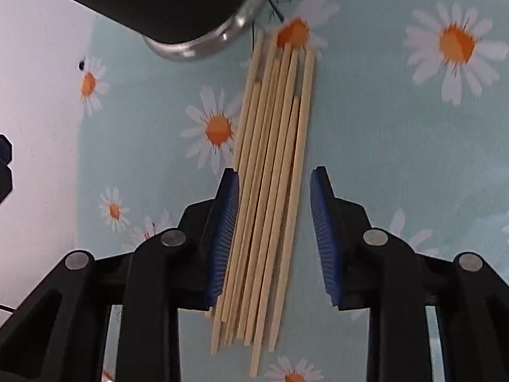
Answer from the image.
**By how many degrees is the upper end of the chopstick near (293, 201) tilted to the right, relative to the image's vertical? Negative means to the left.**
7

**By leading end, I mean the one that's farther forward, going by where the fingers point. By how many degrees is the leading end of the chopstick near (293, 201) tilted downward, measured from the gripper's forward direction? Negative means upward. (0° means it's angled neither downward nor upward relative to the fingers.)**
-67

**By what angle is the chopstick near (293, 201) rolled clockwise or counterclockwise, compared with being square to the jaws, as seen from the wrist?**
7° CW

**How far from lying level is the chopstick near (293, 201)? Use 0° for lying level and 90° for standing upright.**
0°

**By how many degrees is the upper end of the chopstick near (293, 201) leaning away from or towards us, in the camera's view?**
12° towards

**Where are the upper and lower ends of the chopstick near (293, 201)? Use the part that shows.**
(310, 48) and (271, 351)

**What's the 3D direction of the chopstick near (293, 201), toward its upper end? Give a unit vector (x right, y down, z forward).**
(0.12, -0.98, -0.15)

